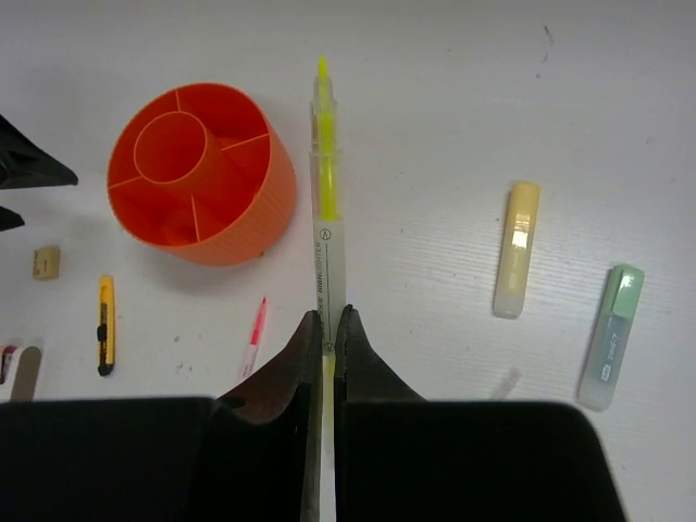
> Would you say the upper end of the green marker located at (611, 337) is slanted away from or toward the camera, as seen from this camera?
away
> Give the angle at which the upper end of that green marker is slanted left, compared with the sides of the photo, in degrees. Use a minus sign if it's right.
-16
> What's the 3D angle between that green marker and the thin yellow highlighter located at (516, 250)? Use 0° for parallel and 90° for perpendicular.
9°
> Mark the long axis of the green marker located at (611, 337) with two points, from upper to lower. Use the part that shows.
(631, 265) and (591, 408)
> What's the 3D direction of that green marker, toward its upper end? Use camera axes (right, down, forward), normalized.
[0.35, -0.92, 0.15]
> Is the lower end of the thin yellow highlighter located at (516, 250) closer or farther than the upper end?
closer
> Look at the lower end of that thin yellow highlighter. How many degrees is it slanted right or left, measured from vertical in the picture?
left by 8°
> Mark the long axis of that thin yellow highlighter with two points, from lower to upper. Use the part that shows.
(507, 318) and (525, 181)
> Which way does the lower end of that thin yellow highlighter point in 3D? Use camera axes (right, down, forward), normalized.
[-0.20, 0.96, -0.17]
